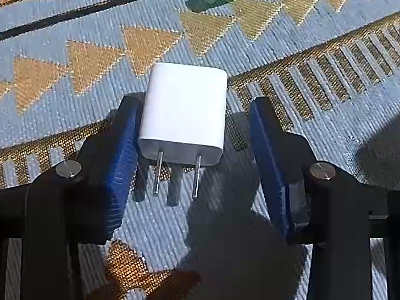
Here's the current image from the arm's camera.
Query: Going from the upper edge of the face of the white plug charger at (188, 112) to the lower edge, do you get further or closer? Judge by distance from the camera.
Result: Closer
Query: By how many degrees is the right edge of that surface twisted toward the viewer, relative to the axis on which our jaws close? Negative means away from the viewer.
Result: -11
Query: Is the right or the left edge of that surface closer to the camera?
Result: The left edge
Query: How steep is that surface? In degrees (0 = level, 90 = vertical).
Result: 9 deg
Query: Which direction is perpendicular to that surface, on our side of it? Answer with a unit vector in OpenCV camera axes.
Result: x=0.22, y=-0.31, z=-0.93
